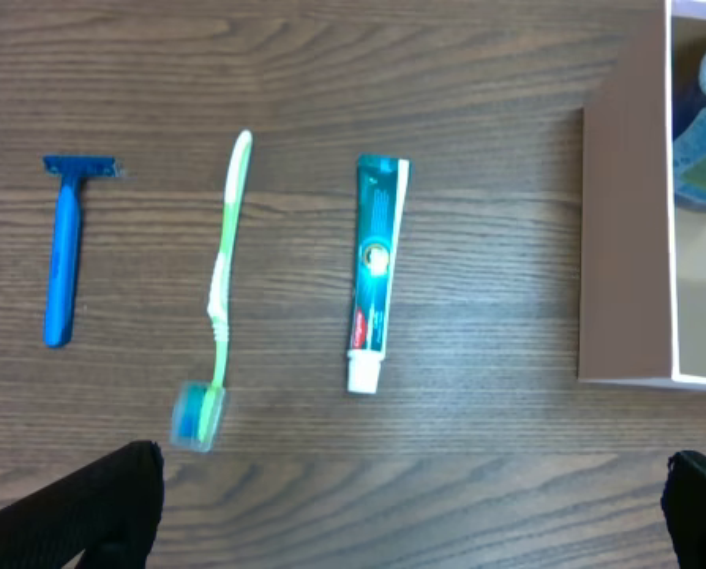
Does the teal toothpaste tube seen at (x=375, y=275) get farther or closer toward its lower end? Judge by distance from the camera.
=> Closer
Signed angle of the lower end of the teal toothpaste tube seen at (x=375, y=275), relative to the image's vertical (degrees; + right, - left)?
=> -5
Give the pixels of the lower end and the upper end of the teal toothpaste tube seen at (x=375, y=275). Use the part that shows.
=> (x=363, y=393) and (x=386, y=156)
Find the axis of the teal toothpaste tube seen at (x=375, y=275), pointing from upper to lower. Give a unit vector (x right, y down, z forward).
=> x=-0.10, y=0.95, z=-0.29
